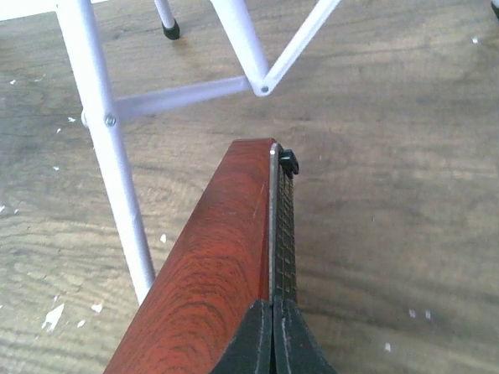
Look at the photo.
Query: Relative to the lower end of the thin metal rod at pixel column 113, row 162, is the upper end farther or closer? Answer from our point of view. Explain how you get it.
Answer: Ends: upper column 70, row 0; lower column 150, row 299
Axis, lower to upper (right, down, forward): (-0.03, -0.88, -0.47)
Result: Closer
